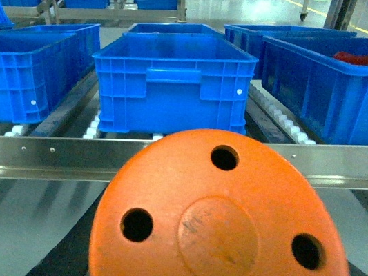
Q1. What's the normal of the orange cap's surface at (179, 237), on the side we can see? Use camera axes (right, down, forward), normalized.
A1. (0.04, -0.45, -0.89)

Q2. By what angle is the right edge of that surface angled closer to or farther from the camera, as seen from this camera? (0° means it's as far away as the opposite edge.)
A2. Farther from the camera by 2°.

